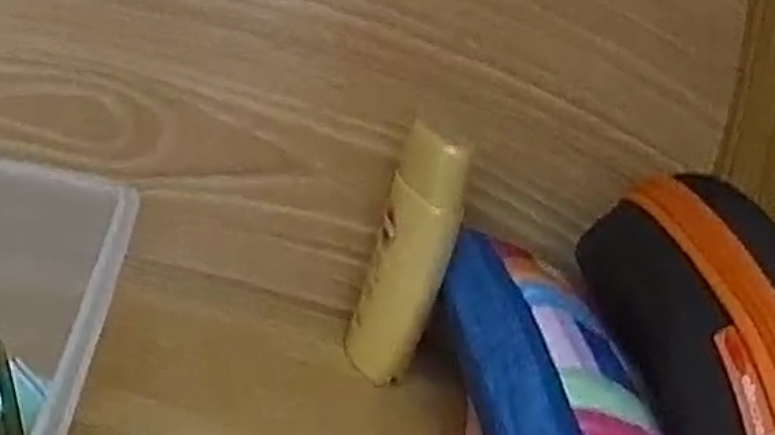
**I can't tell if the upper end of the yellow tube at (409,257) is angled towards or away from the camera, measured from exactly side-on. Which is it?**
Towards the camera.

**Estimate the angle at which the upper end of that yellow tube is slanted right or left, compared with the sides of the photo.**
Right by 17 deg.

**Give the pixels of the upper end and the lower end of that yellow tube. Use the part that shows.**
(443,131) and (368,382)

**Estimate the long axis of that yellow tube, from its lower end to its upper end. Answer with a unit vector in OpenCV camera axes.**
[0.30, -0.90, -0.31]

